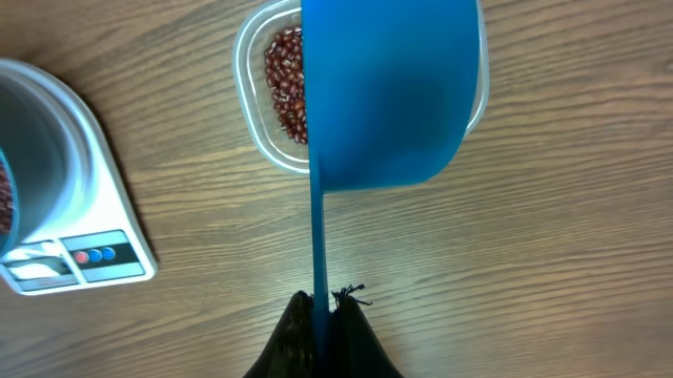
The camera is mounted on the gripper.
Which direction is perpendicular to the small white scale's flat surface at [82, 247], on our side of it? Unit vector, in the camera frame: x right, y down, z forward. [-0.02, 0.39, -0.92]
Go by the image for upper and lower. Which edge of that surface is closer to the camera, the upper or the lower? The upper edge
